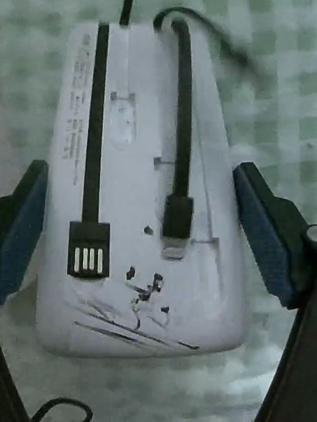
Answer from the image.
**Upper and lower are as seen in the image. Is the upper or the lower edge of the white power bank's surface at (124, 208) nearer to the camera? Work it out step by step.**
Normal (right, down, forward): [0.00, -0.28, -0.96]
Result: The lower edge.

